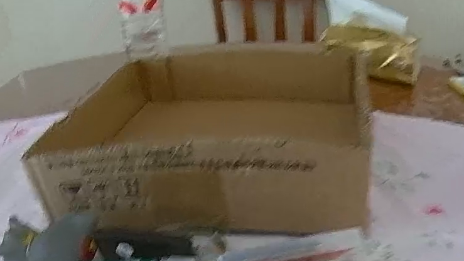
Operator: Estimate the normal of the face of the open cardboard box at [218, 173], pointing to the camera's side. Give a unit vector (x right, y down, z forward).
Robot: (-0.17, 0.44, -0.88)
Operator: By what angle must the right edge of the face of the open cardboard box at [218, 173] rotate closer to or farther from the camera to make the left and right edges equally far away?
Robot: turn it 13 degrees farther from the camera
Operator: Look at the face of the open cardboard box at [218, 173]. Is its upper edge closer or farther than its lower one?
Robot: closer
